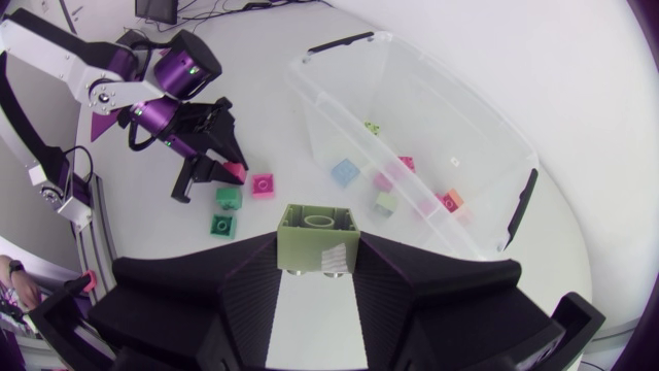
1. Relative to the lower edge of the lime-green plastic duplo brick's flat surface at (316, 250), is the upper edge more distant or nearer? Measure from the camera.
Nearer
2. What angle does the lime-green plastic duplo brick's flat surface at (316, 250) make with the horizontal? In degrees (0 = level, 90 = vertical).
35 degrees
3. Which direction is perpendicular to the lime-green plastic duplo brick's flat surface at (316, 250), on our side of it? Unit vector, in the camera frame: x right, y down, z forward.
[0.02, 0.14, -0.99]
